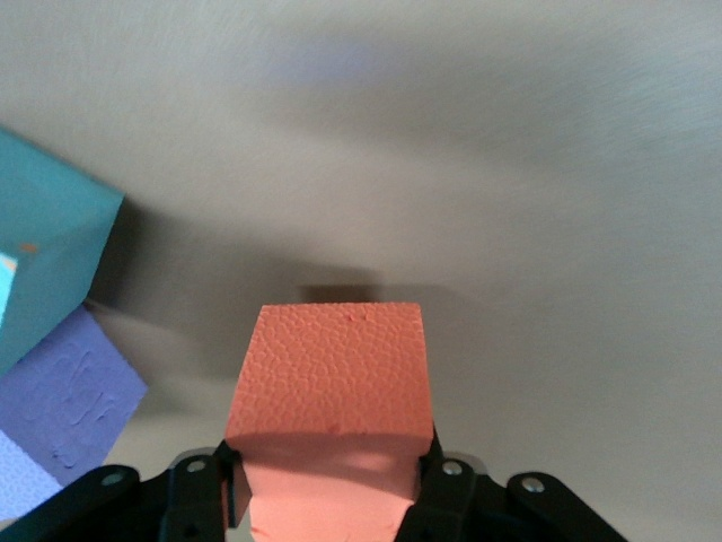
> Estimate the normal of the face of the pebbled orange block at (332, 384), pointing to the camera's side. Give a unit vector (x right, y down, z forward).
(-0.01, -0.78, -0.62)
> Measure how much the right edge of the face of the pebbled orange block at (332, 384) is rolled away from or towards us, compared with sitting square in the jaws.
away from us by 1°
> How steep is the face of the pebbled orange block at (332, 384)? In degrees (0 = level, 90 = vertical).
80°
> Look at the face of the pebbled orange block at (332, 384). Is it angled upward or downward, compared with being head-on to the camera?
upward
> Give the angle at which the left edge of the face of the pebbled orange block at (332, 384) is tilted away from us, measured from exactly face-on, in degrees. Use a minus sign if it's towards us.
4
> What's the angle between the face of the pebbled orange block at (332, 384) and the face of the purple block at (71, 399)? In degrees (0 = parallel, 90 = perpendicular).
71°
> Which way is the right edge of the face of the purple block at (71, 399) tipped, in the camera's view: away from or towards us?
away from us
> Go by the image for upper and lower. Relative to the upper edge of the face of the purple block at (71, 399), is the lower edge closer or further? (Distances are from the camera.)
closer
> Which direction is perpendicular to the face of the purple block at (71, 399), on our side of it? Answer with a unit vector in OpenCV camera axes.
(0.94, -0.27, -0.20)
